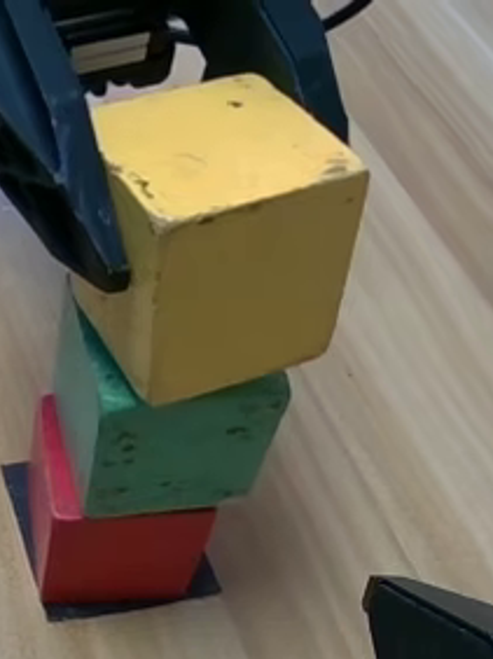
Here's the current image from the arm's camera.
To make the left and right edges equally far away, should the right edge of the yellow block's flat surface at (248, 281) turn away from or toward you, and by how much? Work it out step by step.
Normal (right, down, forward): x=0.47, y=0.46, z=-0.76
Result: Turn it toward me by 31°

